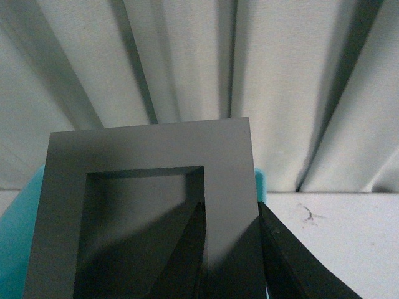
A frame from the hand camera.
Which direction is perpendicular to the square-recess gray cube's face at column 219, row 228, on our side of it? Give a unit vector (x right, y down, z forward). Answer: [-0.11, -0.32, -0.94]
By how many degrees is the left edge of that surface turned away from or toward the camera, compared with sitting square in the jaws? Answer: Away by 7 deg.
